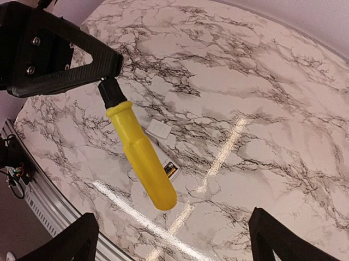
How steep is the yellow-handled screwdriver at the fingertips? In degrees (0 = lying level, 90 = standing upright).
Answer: 27°.
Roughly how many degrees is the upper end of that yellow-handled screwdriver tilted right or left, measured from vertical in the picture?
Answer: 26° left.
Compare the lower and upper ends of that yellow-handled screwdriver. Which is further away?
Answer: Lower.
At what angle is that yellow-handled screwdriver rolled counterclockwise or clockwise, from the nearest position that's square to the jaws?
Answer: 25° counterclockwise.
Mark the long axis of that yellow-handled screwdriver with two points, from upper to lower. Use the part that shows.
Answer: [105, 78] and [169, 209]
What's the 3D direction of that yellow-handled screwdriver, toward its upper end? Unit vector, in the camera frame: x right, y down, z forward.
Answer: x=-0.41, y=-0.90, z=-0.15
